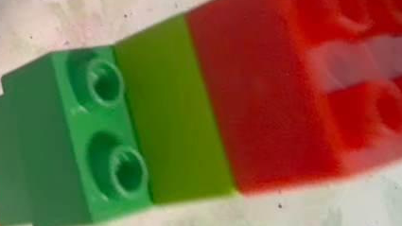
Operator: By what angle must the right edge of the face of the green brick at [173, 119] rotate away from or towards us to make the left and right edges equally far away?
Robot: Turn it 40 deg away from us.
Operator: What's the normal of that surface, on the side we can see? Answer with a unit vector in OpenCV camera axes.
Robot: x=-0.61, y=0.13, z=-0.78
